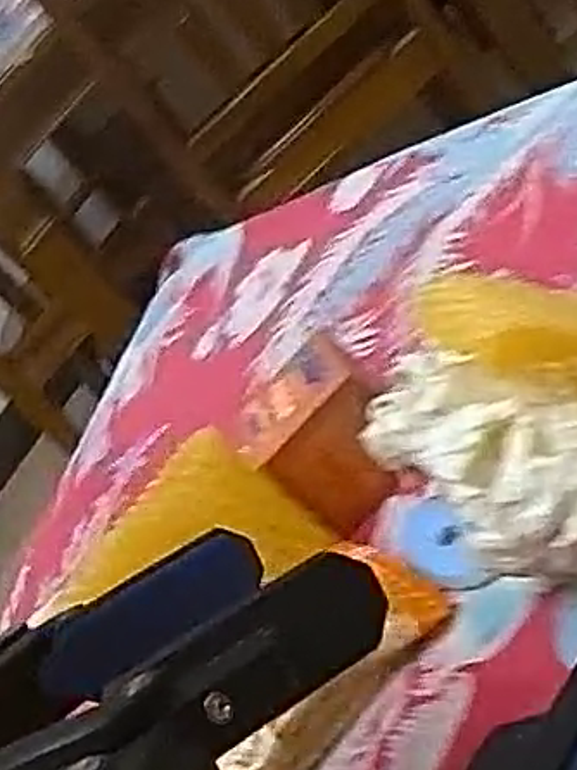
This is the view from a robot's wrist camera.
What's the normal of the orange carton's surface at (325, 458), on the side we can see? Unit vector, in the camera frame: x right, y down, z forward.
[0.18, 0.39, -0.90]
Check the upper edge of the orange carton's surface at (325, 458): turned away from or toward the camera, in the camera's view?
toward
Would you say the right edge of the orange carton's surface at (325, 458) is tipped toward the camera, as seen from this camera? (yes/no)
no
